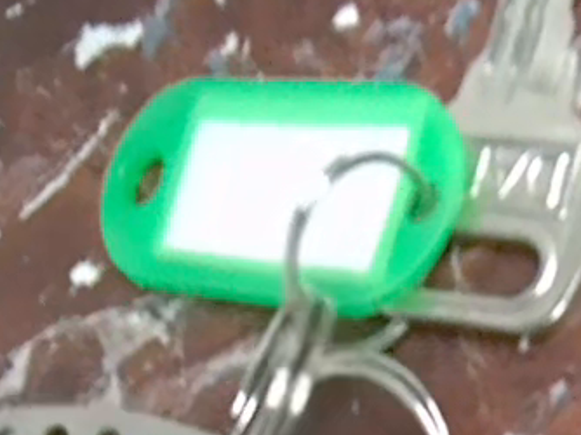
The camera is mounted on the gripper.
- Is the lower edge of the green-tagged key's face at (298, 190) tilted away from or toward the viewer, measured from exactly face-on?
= Toward the viewer.
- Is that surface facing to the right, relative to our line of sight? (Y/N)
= N
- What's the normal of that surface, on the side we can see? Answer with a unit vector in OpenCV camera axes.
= [-0.55, -0.42, -0.72]
